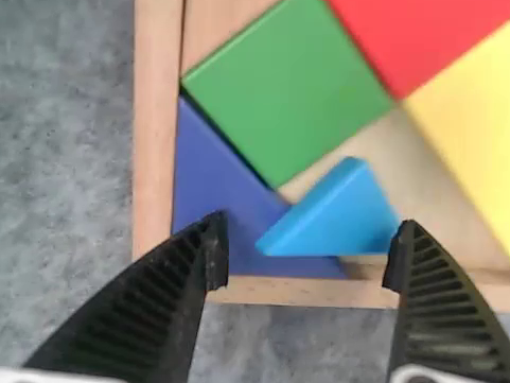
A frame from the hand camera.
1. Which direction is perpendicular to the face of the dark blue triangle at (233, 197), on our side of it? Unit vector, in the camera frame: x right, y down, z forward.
(0.04, 0.47, -0.88)
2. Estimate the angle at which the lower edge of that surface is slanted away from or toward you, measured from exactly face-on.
away from me by 29°
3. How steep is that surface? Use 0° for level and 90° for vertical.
3°
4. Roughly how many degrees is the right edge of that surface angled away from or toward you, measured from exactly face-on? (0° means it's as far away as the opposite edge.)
0°
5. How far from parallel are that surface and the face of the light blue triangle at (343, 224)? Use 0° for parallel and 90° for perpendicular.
14°
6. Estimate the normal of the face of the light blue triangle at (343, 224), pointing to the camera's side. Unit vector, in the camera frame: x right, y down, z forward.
(0.27, 0.46, -0.84)
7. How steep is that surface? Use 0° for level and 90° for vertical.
12°
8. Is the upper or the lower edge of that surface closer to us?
the upper edge
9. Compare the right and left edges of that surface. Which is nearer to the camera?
the left edge
